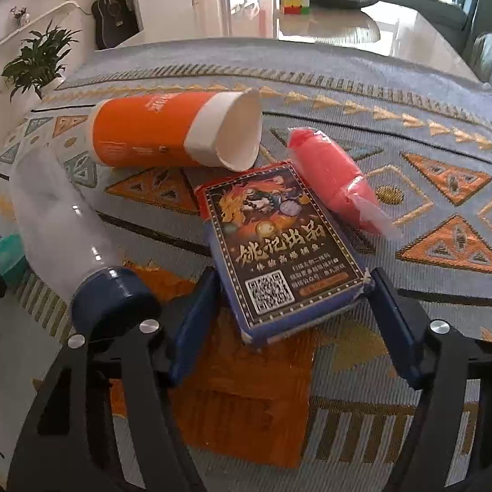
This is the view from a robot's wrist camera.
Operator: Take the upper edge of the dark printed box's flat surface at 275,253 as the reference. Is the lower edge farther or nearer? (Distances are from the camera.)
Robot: nearer
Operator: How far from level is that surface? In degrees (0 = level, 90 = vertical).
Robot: 3°
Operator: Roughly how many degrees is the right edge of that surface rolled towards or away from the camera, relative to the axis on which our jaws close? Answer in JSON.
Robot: {"direction": "towards", "degrees": 1}
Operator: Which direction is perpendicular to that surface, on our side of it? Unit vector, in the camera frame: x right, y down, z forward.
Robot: x=-0.17, y=-0.51, z=-0.85
